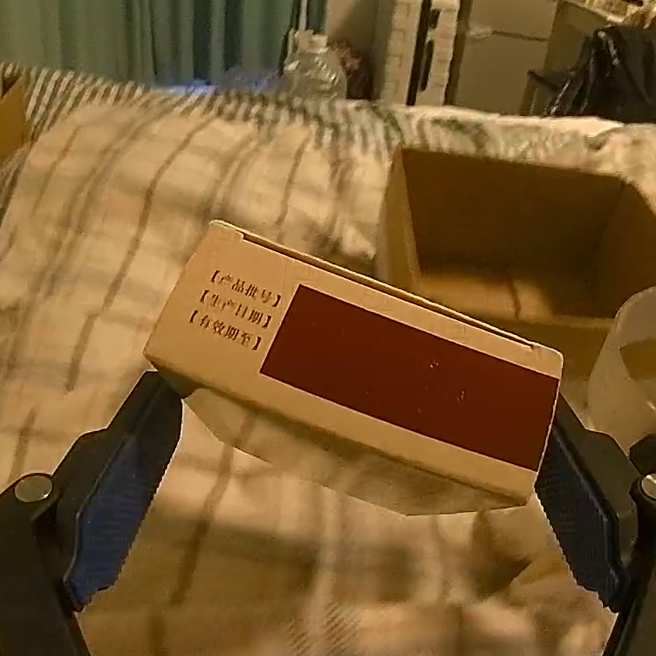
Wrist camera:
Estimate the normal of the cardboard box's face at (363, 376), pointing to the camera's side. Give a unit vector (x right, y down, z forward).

[0.07, -0.30, -0.95]

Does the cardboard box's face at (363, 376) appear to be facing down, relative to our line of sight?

No

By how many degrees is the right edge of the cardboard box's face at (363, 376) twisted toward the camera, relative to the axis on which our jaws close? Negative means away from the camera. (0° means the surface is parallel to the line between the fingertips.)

-4

